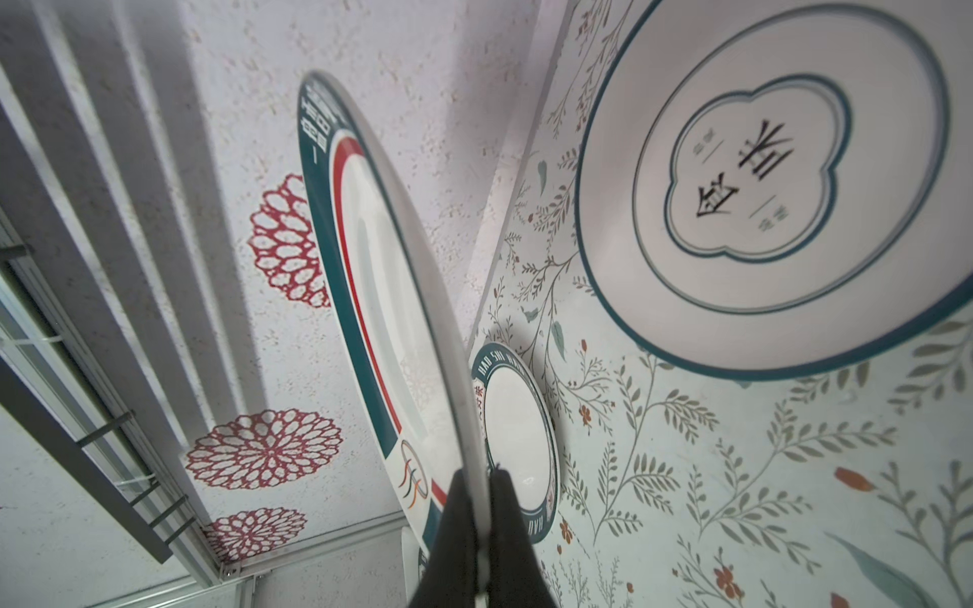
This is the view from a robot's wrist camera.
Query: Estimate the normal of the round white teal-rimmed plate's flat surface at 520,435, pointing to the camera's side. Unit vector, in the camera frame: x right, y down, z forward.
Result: (-0.90, 0.07, -0.44)
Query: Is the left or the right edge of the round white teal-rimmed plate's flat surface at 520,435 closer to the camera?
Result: right
